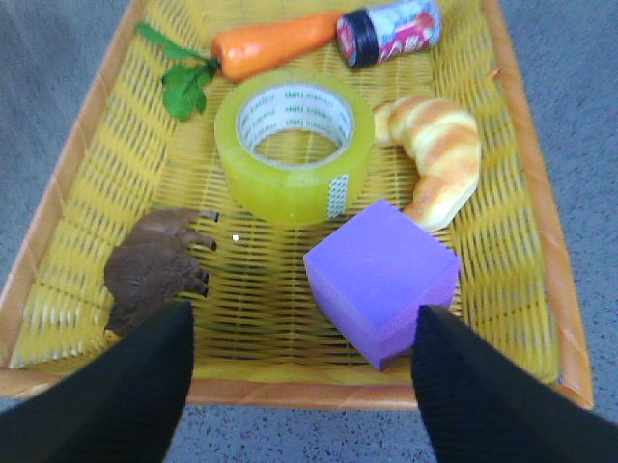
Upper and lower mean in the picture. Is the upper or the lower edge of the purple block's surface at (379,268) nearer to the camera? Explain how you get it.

Normal (right, down, forward): x=-0.12, y=-0.60, z=-0.79
Result: lower

